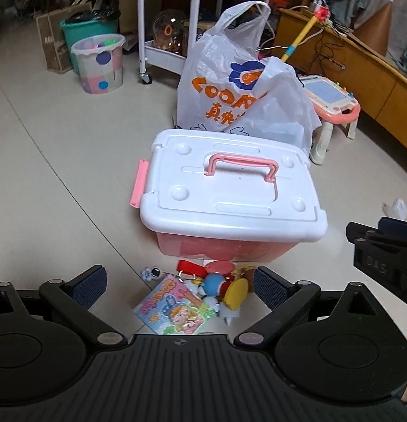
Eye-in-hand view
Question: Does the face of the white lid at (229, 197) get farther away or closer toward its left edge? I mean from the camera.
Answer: Closer.

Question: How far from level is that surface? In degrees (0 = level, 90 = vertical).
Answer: 0°.

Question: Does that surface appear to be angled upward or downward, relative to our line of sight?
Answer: Up.

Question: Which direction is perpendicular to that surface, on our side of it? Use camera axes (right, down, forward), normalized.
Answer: [0.14, -0.53, -0.83]

